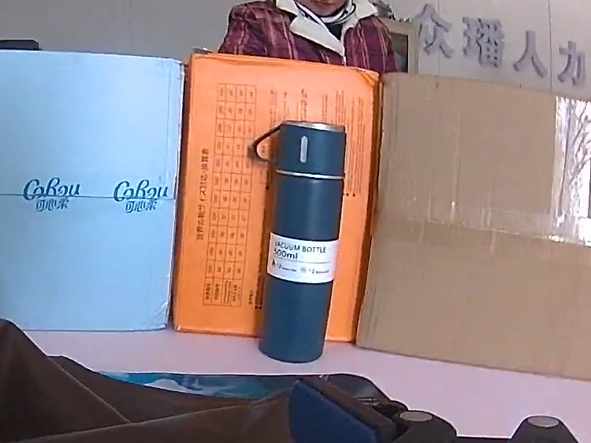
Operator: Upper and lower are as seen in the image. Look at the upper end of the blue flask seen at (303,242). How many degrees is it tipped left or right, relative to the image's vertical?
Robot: 4° right.
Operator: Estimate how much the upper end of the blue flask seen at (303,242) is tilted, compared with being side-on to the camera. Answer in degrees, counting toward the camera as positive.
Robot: 10
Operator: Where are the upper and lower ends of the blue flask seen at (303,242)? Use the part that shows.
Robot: (308,122) and (292,362)
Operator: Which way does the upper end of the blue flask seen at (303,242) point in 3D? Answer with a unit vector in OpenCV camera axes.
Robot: (0.06, -0.99, -0.13)
